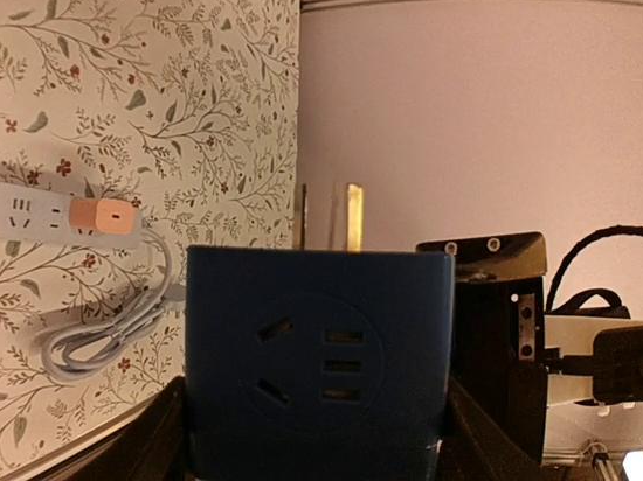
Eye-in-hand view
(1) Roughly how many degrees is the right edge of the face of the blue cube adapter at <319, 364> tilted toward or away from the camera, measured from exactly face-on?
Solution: 6° toward.
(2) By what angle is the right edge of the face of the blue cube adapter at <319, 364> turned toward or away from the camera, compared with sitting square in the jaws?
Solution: 7° toward.
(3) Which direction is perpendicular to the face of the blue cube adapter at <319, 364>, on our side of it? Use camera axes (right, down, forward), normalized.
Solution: [-0.10, -0.05, -0.99]
